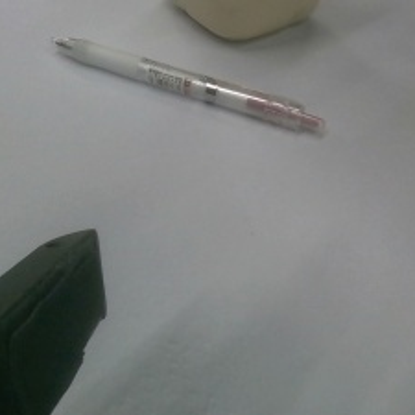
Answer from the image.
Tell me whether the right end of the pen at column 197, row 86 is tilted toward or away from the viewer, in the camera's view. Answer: Toward the viewer
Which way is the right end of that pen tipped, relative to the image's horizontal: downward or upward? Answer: Downward
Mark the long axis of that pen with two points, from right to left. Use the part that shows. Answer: column 325, row 125 and column 53, row 43
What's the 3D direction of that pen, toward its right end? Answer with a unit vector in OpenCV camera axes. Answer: (0.92, 0.32, -0.22)
